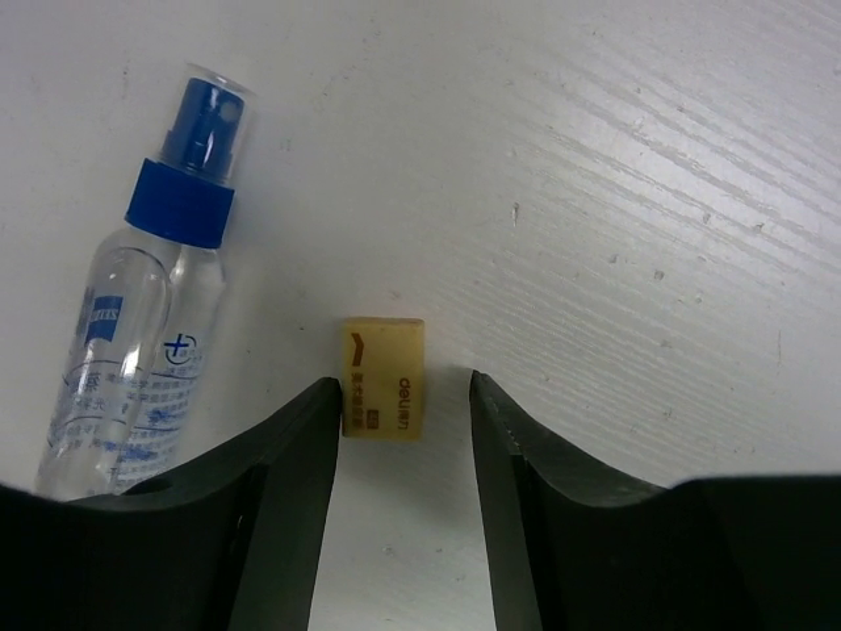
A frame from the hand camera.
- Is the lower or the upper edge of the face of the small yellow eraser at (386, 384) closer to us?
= the upper edge
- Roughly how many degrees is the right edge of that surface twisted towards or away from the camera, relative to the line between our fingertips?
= towards the camera by 3 degrees
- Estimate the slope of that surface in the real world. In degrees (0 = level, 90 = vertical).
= 2 degrees
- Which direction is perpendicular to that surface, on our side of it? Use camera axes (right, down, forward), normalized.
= (-0.07, 0.14, -0.99)
